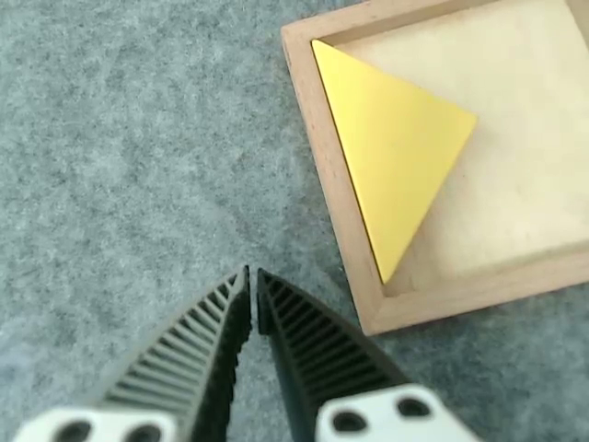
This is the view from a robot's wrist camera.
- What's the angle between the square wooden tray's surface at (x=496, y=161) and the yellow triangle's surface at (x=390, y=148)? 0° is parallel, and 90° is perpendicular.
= 1 deg
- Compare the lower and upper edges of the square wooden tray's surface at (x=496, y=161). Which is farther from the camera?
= The upper edge
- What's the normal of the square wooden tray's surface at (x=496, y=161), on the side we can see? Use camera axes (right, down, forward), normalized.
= x=-0.10, y=-0.21, z=-0.97
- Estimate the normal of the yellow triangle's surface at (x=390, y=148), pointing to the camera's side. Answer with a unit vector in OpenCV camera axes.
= x=-0.11, y=-0.20, z=-0.97
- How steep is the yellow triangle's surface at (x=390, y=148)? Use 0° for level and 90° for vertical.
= 1 deg
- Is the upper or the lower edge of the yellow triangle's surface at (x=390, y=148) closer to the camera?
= The lower edge
